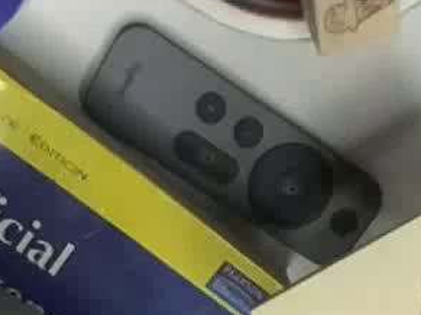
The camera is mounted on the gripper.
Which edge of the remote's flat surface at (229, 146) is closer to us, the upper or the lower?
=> Upper
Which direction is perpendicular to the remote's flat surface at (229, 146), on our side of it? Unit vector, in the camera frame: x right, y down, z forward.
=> x=0.05, y=0.21, z=-0.98
